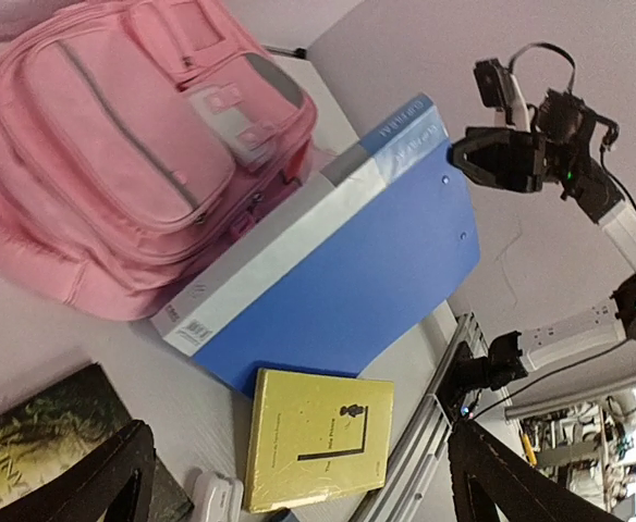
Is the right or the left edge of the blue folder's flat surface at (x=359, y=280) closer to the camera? the left edge
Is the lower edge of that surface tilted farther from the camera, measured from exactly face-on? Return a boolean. true
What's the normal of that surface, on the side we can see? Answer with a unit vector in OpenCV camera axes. (0.46, 0.45, -0.77)
